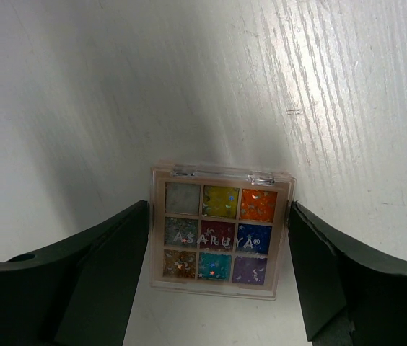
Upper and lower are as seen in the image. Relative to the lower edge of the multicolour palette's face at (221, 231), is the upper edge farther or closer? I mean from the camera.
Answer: Closer
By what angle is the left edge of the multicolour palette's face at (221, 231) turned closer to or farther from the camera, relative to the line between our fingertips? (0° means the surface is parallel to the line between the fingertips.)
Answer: 0°
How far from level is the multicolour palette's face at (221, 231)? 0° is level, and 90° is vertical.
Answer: 2°
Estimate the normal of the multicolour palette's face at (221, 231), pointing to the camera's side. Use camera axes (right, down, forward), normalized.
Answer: x=-0.09, y=0.25, z=-0.96
